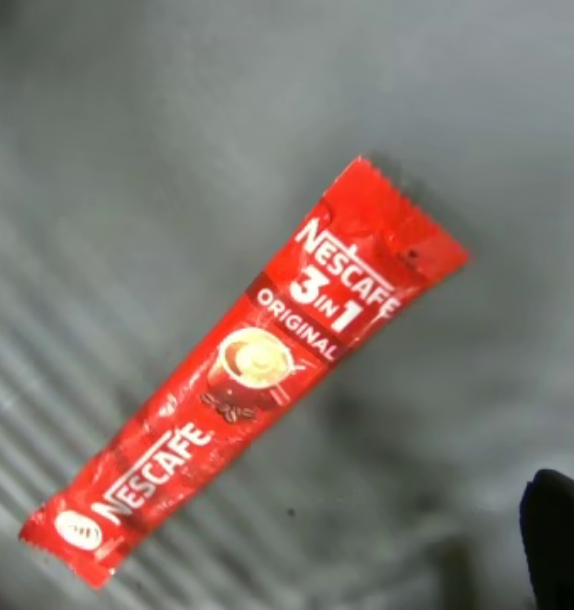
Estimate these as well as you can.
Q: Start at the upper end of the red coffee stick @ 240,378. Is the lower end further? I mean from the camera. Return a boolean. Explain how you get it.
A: Ends: lower 53,573; upper 411,199
Axis, upper to lower (right, down, forward): [-0.65, 0.69, 0.32]
Result: true
